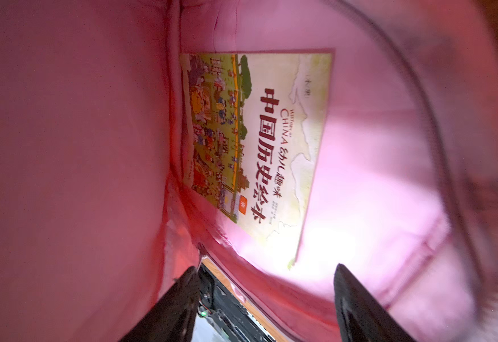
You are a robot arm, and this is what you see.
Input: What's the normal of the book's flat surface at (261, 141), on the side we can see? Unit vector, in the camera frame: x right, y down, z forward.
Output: (-0.72, 0.30, -0.62)
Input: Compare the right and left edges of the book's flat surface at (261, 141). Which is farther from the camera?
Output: The left edge.
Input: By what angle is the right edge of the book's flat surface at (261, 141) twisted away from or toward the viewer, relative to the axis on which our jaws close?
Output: Toward the viewer by 42 deg.
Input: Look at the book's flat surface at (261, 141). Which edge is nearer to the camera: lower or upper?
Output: The upper edge.
